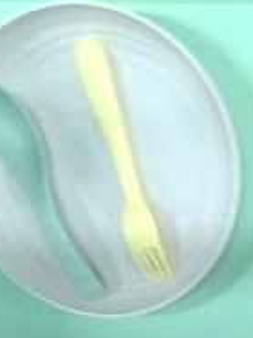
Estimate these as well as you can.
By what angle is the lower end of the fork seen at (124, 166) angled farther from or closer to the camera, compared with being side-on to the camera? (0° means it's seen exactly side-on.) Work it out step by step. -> Ends: lower (158, 282); upper (86, 36)
Axis, upper to lower (right, down, forward): x=0.22, y=0.97, z=-0.13
Result: 8° closer
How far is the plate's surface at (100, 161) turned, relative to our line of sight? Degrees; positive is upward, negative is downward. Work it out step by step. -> Normal (right, down, forward): x=-0.44, y=0.01, z=-0.90
Result: 0
